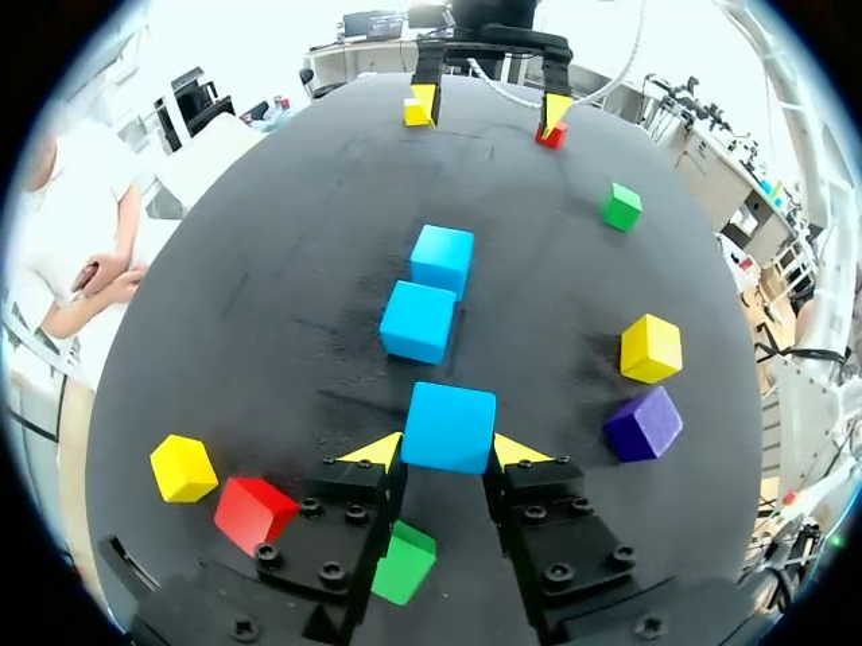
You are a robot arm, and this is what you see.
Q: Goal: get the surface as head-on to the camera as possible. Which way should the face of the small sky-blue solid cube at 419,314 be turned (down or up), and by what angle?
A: Turn it down by 29 degrees
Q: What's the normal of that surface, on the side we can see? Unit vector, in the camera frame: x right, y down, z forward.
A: (0.01, -0.45, -0.89)
